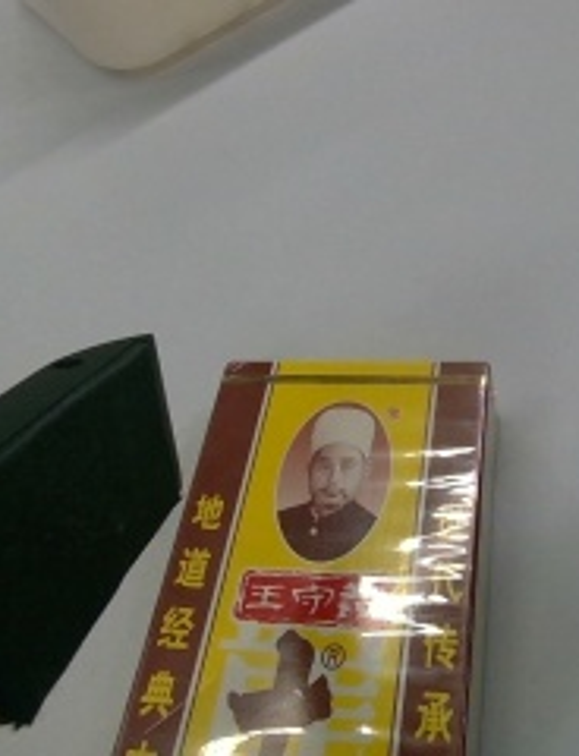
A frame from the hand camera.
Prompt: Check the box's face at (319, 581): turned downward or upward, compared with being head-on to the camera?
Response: Up

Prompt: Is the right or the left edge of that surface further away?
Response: Left

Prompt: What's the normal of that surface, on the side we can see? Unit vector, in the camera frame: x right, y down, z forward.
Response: x=-0.31, y=-0.53, z=-0.79

